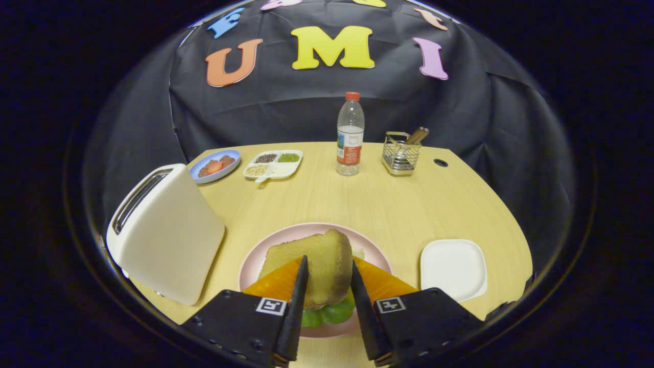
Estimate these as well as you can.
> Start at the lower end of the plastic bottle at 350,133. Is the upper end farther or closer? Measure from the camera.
closer
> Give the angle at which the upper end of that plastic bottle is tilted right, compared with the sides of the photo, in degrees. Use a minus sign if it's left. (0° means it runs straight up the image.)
4
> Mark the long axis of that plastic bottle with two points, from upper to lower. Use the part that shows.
353,92 and 346,175
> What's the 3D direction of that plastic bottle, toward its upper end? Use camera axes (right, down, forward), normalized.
x=0.01, y=-0.85, z=-0.53
